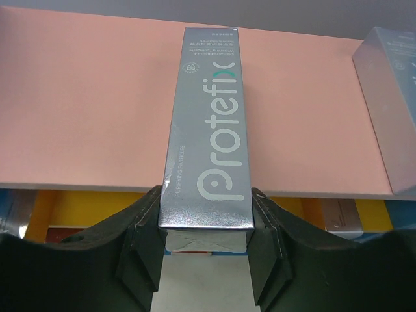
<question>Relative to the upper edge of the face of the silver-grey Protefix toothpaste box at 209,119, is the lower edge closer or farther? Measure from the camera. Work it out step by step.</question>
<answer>Normal (right, down, forward): (0.00, -0.56, -0.83)
Result: Closer.</answer>
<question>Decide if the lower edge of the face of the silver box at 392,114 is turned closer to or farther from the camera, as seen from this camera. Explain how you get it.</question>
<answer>Normal (right, down, forward): (-0.98, -0.15, -0.11)
Result: Closer to the camera.</answer>
